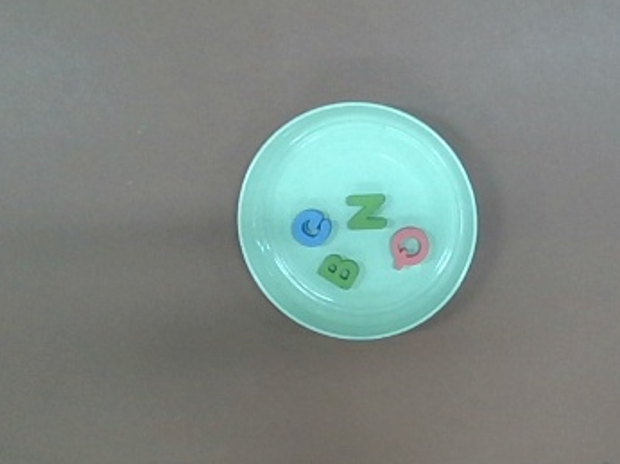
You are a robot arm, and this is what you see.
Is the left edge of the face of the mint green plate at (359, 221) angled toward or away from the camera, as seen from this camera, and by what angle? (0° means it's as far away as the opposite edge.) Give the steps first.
Normal (right, down, forward): [-0.20, 0.16, -0.97]
Result: 8 degrees away from the camera
